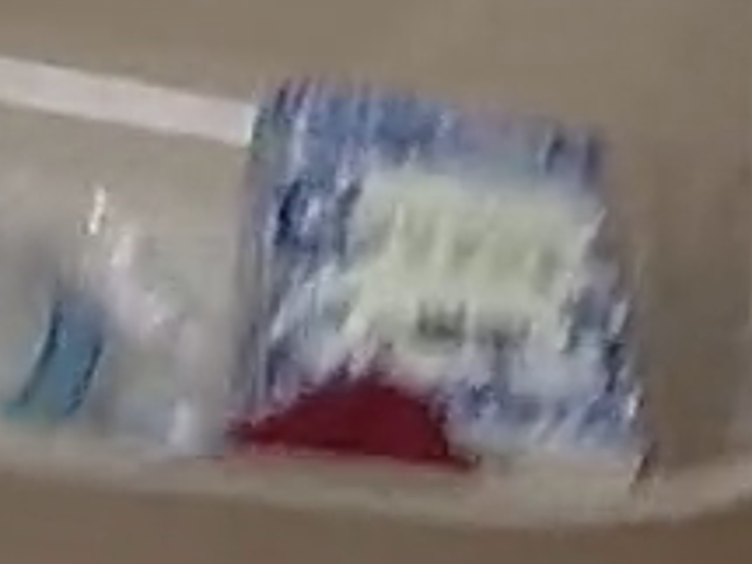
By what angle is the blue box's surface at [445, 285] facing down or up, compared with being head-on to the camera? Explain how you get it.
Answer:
Normal (right, down, forward): (0.17, -0.75, -0.64)
Result: Up by 50°.
